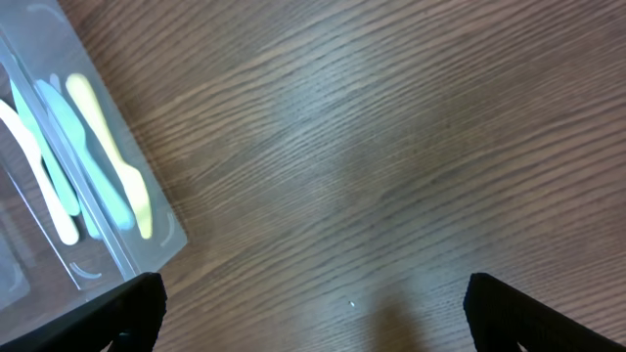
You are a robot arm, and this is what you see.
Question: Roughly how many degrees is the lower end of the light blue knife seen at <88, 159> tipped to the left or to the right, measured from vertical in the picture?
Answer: 29 degrees right

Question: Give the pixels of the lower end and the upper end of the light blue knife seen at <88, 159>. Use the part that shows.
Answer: <127, 230> and <44, 79>

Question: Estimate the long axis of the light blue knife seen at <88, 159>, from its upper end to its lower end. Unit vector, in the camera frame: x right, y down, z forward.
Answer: [0.45, 0.89, 0.08]

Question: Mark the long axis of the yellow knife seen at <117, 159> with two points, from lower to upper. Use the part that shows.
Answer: <158, 233> and <70, 74>

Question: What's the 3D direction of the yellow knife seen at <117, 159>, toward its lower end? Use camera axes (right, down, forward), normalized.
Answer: [0.43, 0.89, 0.13]

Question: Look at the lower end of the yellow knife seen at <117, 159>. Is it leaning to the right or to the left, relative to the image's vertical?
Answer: right

